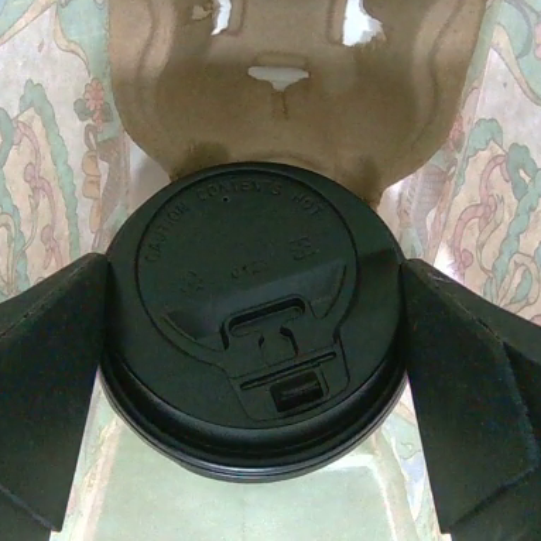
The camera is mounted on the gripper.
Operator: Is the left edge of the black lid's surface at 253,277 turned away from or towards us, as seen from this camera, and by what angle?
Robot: 0 deg
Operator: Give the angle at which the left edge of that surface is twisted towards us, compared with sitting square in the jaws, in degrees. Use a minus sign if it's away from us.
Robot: 0
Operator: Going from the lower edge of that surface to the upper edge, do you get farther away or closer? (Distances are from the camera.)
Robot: Farther away
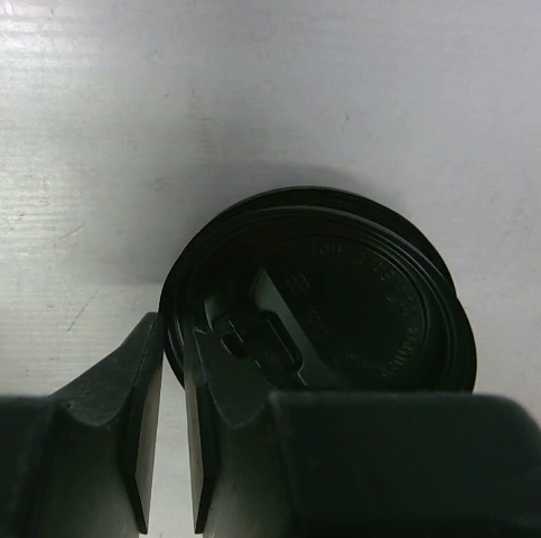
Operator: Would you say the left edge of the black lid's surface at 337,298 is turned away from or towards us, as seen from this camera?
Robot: Towards
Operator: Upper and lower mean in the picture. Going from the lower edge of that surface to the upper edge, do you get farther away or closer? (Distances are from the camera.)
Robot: Closer
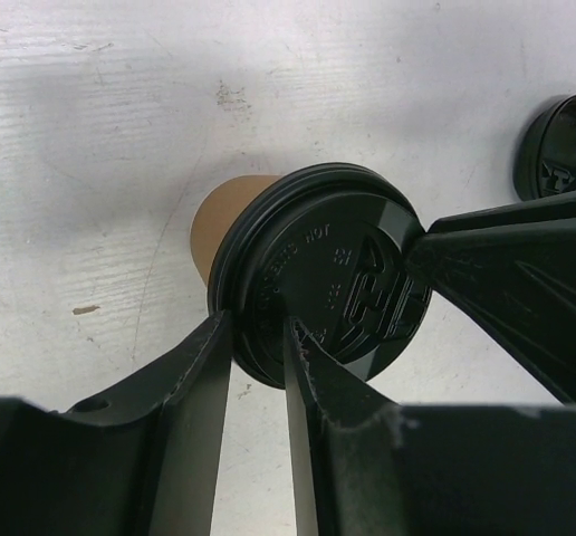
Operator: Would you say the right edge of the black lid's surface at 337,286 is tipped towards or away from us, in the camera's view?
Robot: Away
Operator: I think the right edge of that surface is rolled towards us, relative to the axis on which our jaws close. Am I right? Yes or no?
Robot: No
